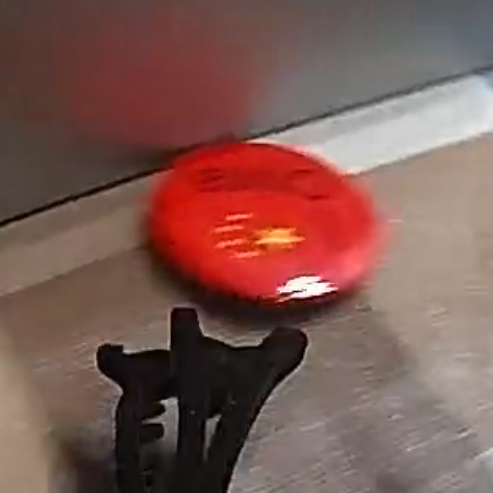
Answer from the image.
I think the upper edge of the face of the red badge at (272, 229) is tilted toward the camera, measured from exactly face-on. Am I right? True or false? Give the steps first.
Normal (right, down, forward): x=0.17, y=-0.70, z=-0.70
Result: false

